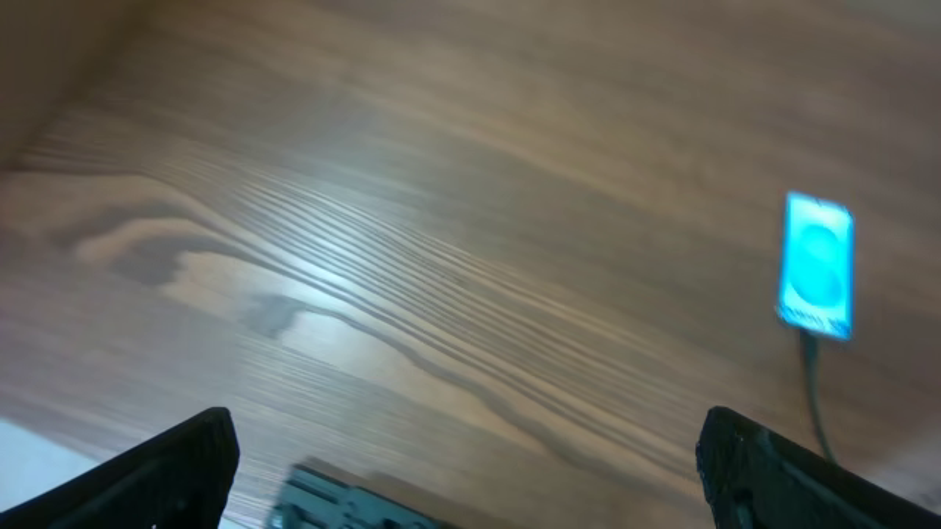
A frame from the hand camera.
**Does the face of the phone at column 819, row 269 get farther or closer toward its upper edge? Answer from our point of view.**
farther

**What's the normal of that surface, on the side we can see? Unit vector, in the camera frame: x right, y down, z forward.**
[0.04, -0.33, -0.94]

